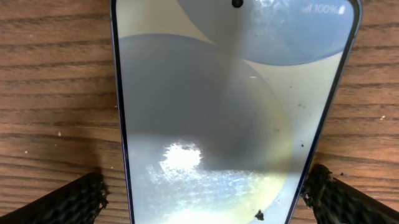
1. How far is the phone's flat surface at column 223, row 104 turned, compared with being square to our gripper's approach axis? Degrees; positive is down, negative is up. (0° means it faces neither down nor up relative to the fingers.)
-3
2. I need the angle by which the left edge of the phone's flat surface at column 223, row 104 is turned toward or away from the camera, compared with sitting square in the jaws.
0 degrees
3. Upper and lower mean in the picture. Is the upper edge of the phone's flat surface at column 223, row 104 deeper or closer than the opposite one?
closer
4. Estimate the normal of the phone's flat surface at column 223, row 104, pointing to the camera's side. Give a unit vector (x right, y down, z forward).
x=0.00, y=0.39, z=-0.92
